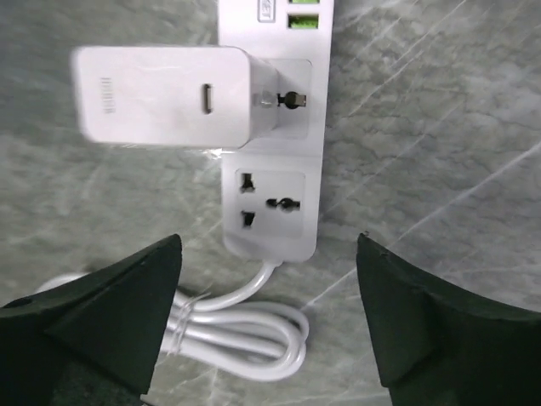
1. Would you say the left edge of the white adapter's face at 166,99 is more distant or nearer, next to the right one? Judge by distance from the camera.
More distant
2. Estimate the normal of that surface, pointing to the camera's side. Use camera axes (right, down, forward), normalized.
[-0.15, 0.29, -0.94]
